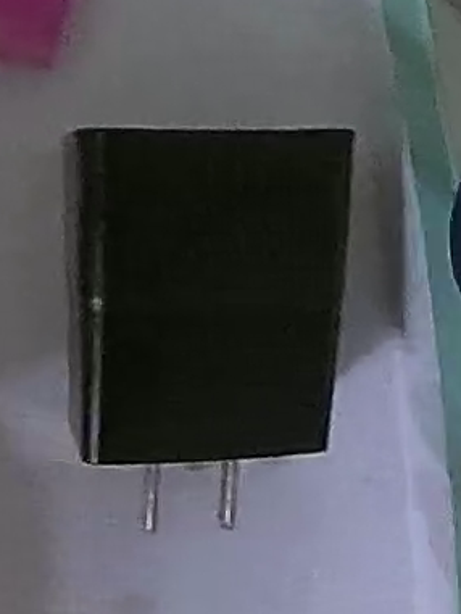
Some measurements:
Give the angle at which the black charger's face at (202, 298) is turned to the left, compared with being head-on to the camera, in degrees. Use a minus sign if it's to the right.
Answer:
-13
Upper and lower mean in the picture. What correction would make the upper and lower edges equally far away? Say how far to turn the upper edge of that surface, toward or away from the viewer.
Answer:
Turn it 11 degrees away from the viewer.
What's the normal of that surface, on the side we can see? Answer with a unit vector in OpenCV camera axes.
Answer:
x=0.25, y=0.18, z=-0.95
